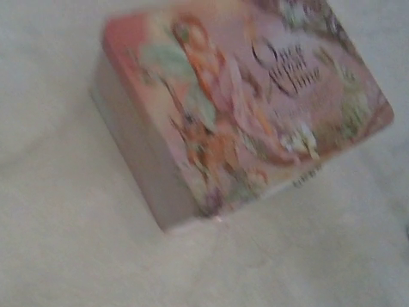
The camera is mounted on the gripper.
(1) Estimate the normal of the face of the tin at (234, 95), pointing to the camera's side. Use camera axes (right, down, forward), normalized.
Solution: (0.46, -0.37, -0.81)
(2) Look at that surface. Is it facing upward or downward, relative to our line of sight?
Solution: up
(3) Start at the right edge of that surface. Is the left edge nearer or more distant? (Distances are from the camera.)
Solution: nearer
